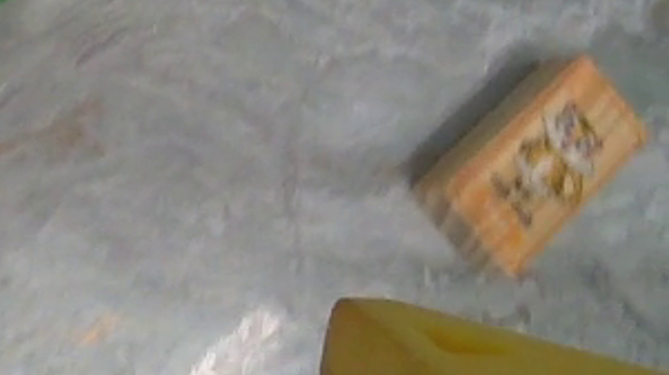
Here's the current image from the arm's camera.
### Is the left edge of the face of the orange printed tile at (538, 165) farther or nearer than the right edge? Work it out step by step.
Normal (right, down, forward): x=0.50, y=-0.02, z=-0.87
Result: nearer

